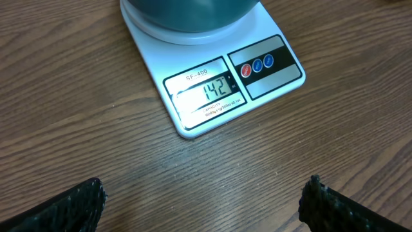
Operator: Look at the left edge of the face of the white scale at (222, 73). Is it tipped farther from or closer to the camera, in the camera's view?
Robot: closer to the camera
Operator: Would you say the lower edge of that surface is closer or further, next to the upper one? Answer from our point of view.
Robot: closer
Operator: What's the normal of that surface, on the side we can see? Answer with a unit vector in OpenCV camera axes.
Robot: (0.13, -0.23, -0.97)
